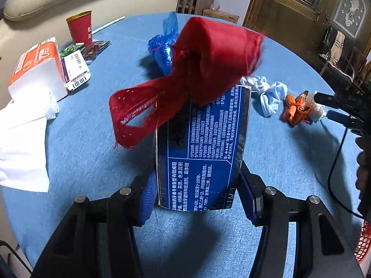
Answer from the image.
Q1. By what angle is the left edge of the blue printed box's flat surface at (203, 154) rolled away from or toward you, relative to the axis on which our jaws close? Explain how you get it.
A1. Normal (right, down, forward): (-0.03, 0.30, -0.95)
Line between the fingertips: (1.00, 0.01, -0.05)
Result: Toward me by 1 degree

